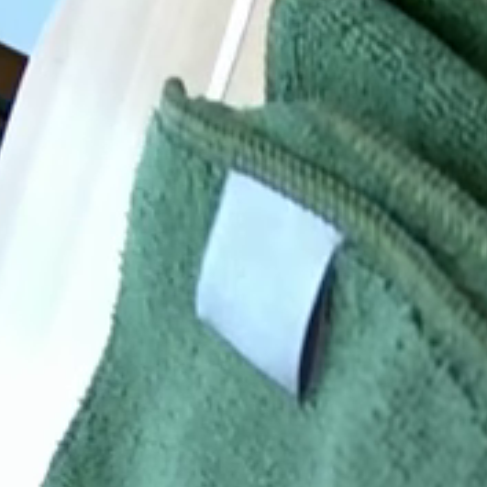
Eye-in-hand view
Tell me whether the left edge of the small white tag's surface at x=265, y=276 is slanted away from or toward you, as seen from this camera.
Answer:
away
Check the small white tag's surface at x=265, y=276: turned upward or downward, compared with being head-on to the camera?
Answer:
up
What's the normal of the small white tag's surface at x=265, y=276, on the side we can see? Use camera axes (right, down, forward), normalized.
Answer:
(-0.88, -0.12, -0.47)
